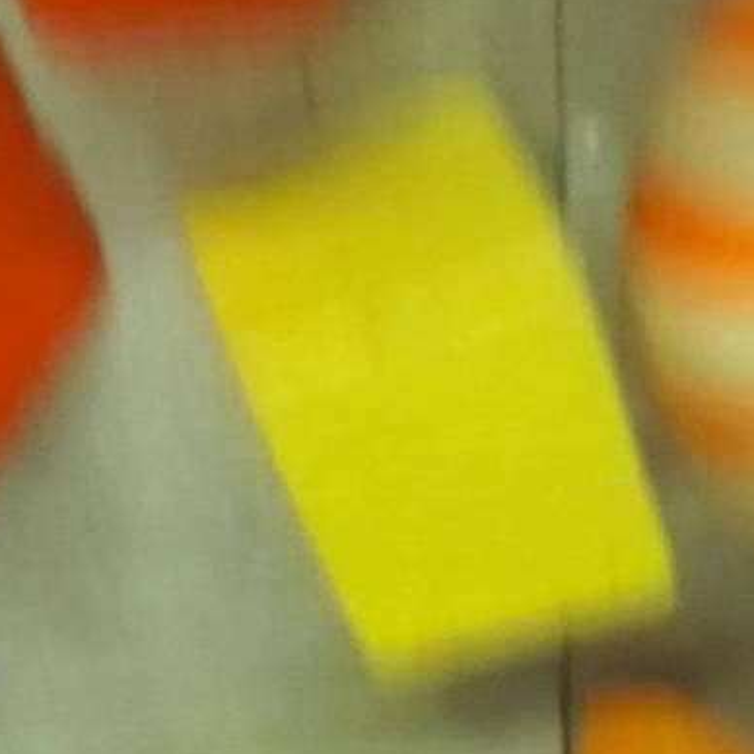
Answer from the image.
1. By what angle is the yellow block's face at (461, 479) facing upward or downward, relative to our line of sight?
down by 39 degrees
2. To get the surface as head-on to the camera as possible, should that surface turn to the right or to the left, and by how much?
turn it left by 6 degrees
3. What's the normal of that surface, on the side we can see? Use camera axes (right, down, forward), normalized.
x=0.06, y=0.59, z=-0.81
